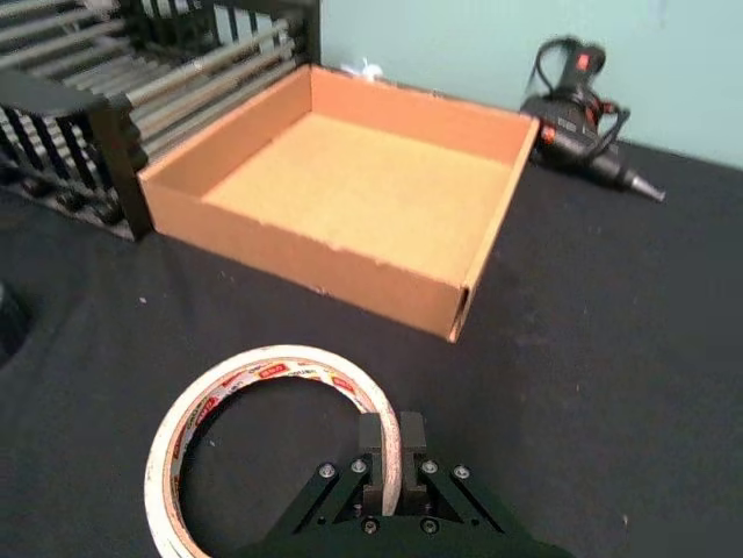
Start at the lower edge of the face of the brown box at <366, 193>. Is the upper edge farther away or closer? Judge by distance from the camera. Farther away
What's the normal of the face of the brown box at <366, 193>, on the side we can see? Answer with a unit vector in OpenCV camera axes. [0.04, -0.71, -0.70]
